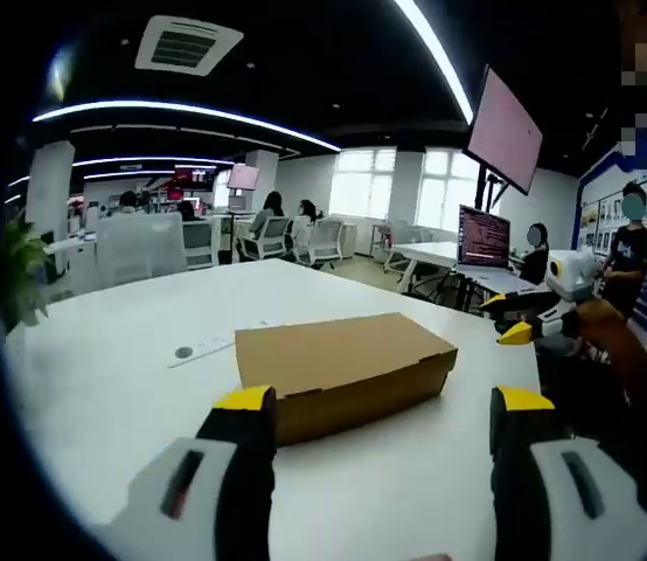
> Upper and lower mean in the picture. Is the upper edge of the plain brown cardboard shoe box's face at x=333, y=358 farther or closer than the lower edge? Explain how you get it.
Normal (right, down, forward): (0.07, -0.96, -0.29)
Result: Farther.
